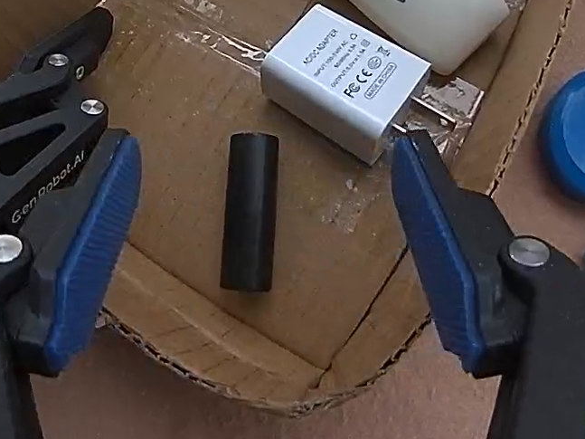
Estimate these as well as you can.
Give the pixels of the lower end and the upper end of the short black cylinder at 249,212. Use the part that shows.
247,292 and 252,132
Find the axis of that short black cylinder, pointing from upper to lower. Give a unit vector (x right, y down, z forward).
[-0.01, 1.00, -0.08]
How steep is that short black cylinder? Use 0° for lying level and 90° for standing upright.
2 deg.
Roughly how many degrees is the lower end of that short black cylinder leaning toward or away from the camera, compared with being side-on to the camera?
5 deg toward.
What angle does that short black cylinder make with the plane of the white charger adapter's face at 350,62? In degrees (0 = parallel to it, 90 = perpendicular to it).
15 deg.
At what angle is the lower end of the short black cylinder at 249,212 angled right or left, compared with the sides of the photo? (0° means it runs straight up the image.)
2 deg left.
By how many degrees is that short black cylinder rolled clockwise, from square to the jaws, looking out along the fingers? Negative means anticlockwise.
2
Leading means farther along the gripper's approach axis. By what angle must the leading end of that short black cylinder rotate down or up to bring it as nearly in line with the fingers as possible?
Turn it 48 deg down.
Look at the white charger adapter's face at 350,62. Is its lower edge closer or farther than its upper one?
Closer.
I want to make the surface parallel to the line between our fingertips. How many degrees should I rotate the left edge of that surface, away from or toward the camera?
Turn it 3 deg toward the camera.
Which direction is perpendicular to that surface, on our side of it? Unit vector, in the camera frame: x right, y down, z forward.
[-0.01, -0.33, -0.94]
